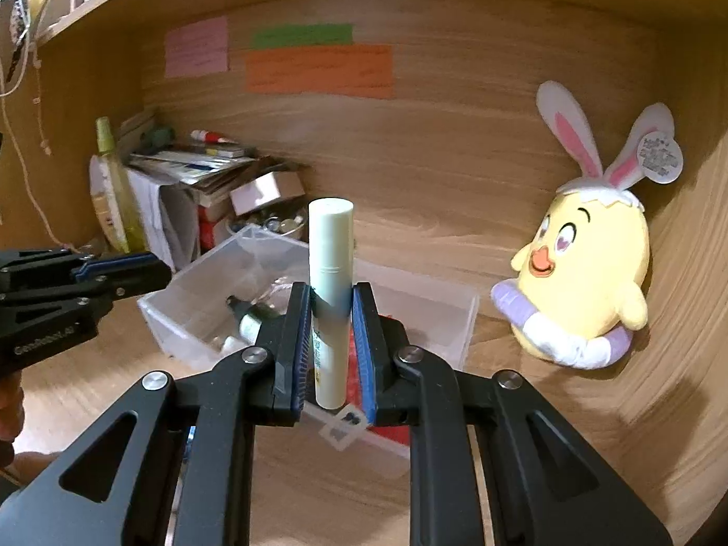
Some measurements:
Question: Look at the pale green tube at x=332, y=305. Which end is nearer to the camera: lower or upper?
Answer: the upper end

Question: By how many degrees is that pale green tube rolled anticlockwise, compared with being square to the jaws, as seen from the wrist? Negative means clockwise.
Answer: 0

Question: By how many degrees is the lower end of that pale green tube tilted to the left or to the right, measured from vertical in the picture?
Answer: to the left by 1 degree

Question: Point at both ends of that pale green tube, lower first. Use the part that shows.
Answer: x=331, y=413 and x=333, y=197

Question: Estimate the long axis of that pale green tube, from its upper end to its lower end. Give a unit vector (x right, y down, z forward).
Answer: [-0.04, 0.91, 0.42]

